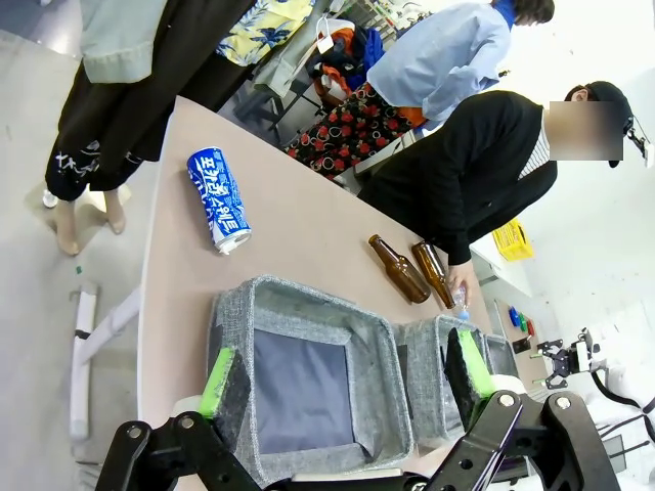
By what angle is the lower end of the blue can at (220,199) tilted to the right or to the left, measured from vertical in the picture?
Right by 18 degrees.
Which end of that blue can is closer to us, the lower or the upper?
Lower.
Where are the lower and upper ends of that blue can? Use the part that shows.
(237,250) and (204,148)
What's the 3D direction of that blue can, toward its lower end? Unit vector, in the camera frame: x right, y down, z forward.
(0.36, 0.92, -0.13)
